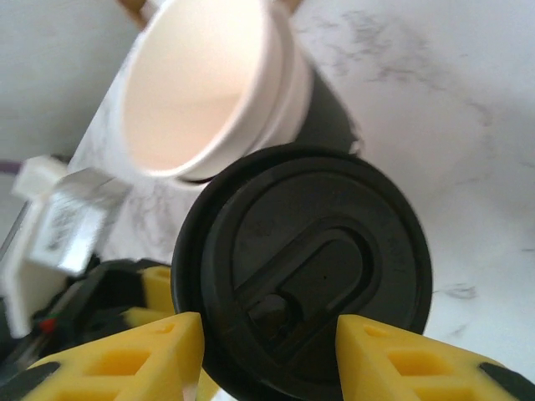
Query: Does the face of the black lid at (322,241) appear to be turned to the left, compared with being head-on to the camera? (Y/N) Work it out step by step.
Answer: Normal (right, down, forward): x=0.23, y=-0.09, z=-0.97
Result: N
